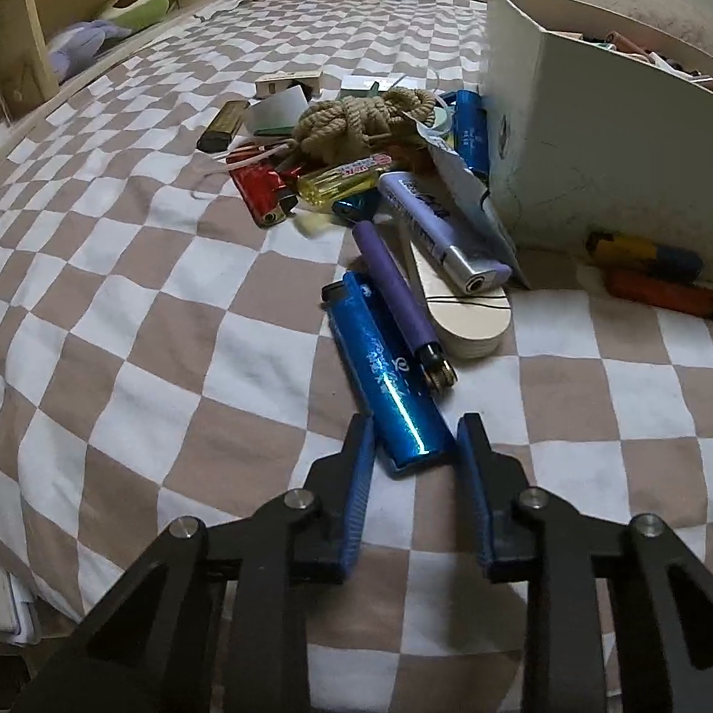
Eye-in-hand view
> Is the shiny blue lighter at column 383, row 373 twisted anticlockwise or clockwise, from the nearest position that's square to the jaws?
anticlockwise
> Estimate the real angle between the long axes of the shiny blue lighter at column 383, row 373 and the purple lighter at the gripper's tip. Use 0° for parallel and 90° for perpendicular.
1°
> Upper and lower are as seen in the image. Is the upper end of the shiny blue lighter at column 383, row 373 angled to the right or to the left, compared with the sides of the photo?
left
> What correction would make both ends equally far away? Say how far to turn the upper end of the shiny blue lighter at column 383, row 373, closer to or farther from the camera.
turn it 28° closer to the camera
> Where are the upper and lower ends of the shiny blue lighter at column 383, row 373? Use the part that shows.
column 340, row 274 and column 429, row 471
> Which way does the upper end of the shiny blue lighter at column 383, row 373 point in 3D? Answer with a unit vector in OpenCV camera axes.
[-0.33, -0.80, 0.49]
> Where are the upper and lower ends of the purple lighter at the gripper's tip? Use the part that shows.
column 358, row 221 and column 448, row 388
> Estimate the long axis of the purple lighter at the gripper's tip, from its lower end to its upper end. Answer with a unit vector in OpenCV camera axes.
[-0.34, -0.81, 0.47]
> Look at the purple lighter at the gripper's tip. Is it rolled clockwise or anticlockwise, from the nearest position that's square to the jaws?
anticlockwise
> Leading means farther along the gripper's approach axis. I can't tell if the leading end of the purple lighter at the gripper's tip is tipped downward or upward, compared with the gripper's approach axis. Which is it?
up
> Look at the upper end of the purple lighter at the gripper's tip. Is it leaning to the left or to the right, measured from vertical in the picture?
left
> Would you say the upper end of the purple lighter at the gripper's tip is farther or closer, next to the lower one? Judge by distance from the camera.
farther
